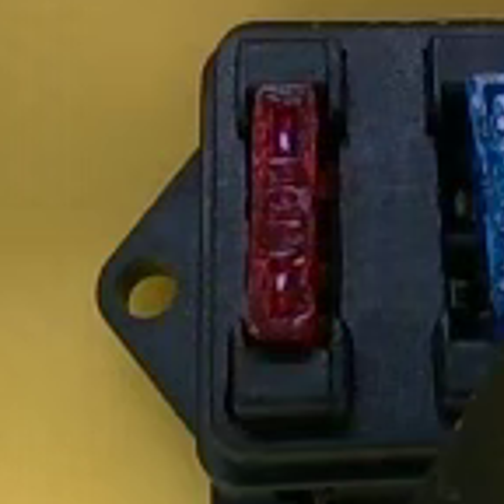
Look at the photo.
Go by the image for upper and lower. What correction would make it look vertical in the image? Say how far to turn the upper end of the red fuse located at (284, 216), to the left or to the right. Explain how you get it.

Ends: upper (285, 85); lower (283, 348)
Result: 0°

